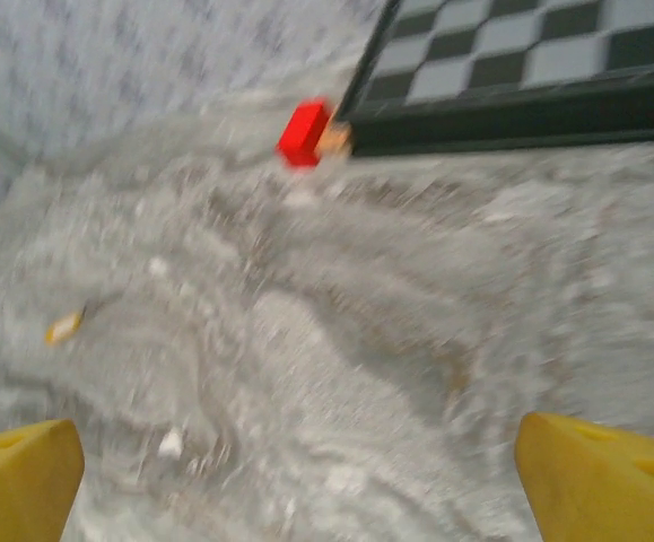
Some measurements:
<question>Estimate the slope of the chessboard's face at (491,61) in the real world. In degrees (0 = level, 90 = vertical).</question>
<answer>0 degrees.</answer>
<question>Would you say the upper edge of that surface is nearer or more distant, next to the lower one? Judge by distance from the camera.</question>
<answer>More distant.</answer>
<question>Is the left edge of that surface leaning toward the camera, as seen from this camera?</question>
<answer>No.</answer>
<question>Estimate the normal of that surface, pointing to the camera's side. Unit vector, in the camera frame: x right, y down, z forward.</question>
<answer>[-0.39, -0.53, -0.76]</answer>
